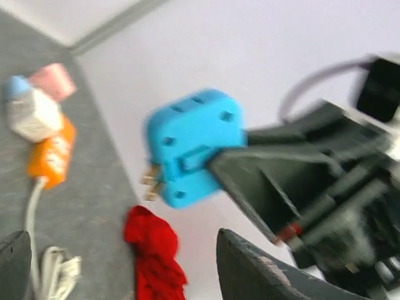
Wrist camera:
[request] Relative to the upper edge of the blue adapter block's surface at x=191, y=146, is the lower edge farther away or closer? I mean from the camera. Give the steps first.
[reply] Normal (right, down, forward): (0.49, 0.43, -0.76)
Result: farther away
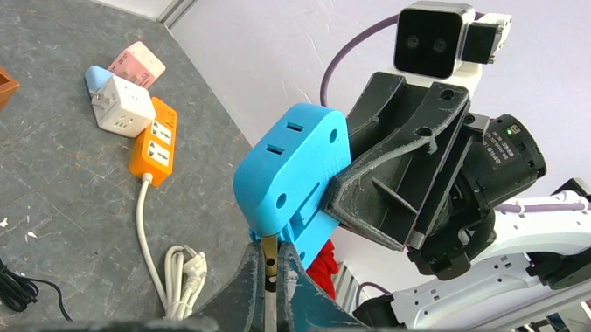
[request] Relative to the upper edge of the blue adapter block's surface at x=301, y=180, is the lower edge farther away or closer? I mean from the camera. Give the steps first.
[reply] Normal (right, down, forward): (0.80, 0.28, -0.54)
Result: farther away
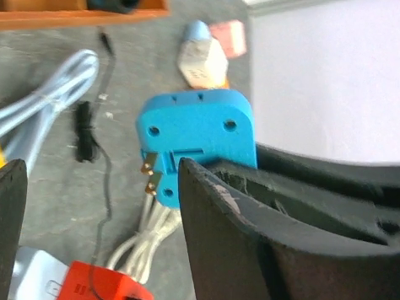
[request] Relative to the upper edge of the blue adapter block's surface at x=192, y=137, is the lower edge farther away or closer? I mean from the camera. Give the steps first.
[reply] Normal (right, down, forward): (-0.10, 0.56, -0.82)
Result: farther away
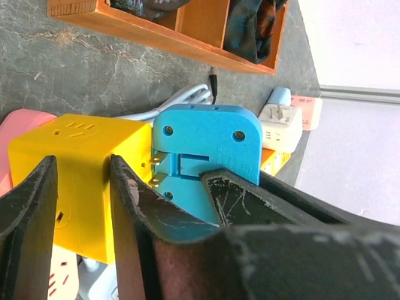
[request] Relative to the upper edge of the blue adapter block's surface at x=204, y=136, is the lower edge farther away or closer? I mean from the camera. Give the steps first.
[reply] Normal (right, down, forward): (-0.20, 0.31, -0.93)
Result: farther away
